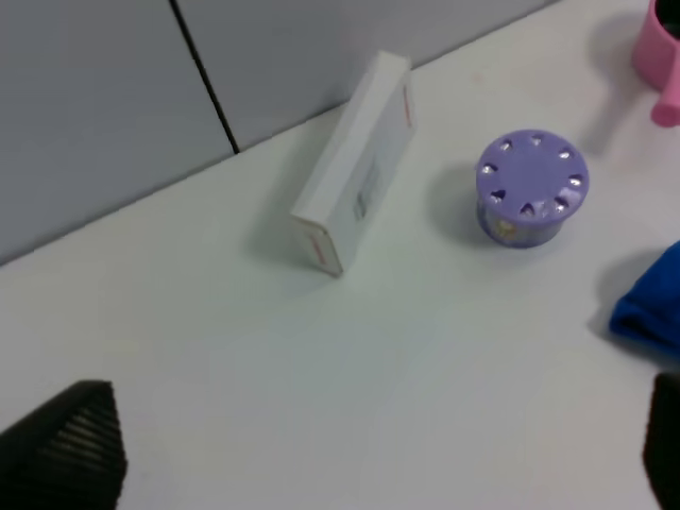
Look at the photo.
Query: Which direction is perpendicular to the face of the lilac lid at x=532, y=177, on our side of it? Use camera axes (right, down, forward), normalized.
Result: x=-0.14, y=-0.39, z=-0.91
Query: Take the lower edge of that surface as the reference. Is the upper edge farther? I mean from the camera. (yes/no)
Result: yes
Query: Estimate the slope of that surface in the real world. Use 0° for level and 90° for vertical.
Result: 4 deg
